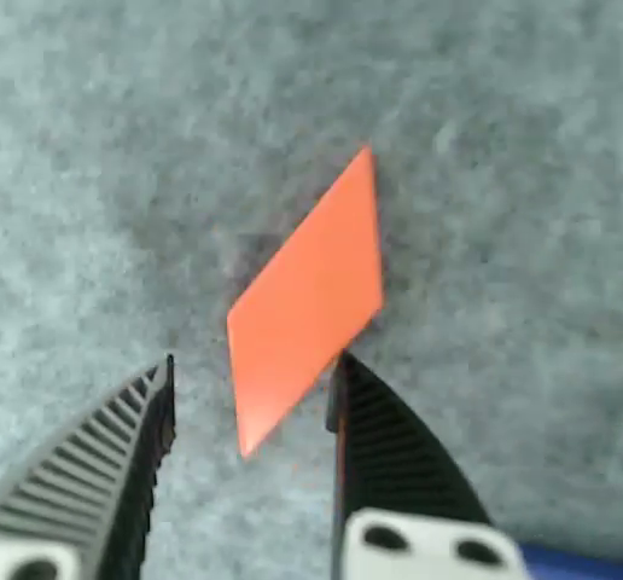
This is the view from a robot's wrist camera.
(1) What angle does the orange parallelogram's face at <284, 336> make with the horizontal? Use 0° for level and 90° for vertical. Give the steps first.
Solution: Normal (right, down, forward): x=-0.42, y=-0.10, z=-0.90
Up: x=0.05, y=0.24, z=-0.97
Result: 34 degrees
